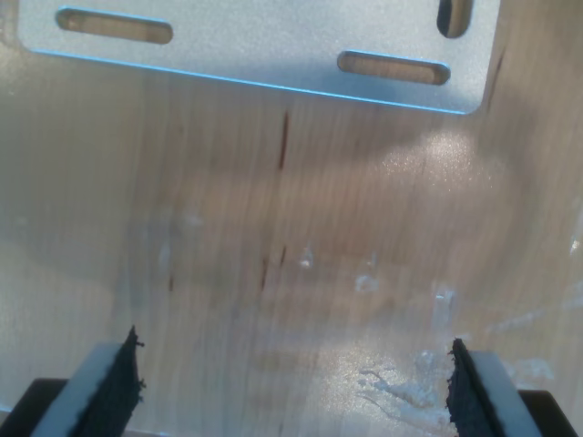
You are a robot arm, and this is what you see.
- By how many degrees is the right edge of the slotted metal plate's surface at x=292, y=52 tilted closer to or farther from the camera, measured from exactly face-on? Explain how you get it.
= Normal (right, down, forward): (0.01, 0.21, -0.98)
Result: Farther by 1°
